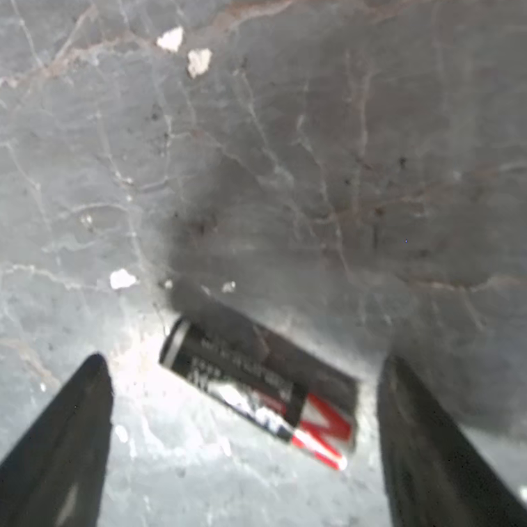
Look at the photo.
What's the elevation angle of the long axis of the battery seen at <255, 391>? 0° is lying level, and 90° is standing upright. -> 8 degrees.
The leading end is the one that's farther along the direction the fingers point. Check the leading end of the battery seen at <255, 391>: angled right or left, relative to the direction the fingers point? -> Left.
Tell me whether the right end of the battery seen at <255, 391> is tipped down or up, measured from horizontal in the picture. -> Down.
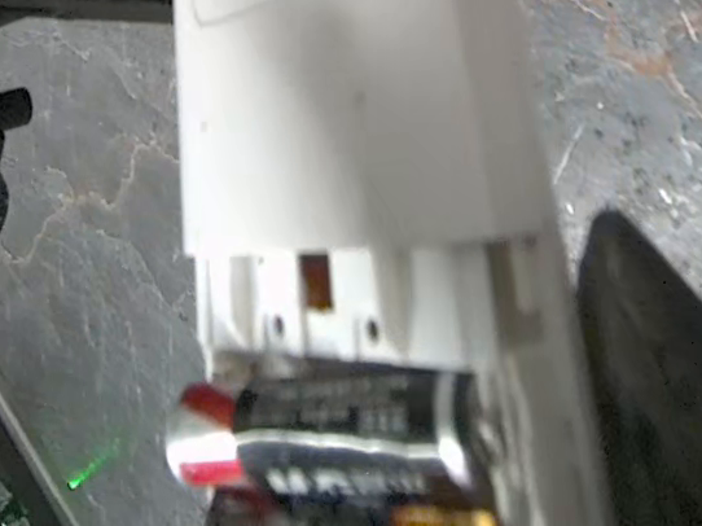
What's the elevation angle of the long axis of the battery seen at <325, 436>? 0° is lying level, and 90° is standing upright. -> 9 degrees.
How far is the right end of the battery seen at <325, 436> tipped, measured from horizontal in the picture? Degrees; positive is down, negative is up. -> -2
